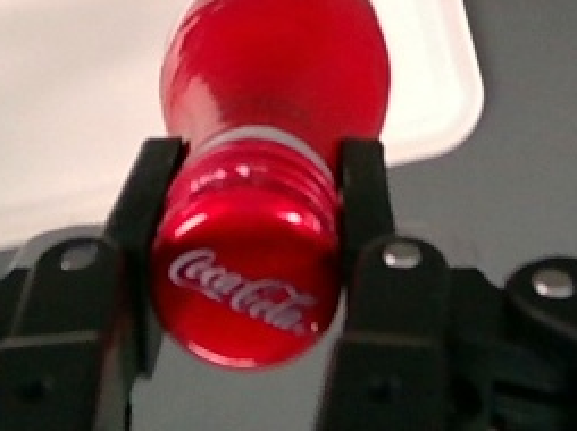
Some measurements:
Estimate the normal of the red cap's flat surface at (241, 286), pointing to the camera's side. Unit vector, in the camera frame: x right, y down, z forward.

x=0.02, y=0.56, z=-0.83

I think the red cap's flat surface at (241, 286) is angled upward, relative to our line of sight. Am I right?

Nope.

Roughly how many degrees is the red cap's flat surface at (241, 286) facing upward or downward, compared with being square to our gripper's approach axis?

Down by 6 degrees.

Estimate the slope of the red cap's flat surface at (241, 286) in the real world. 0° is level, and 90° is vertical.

4 degrees.

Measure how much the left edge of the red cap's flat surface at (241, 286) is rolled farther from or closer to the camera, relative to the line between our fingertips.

Closer by 2 degrees.

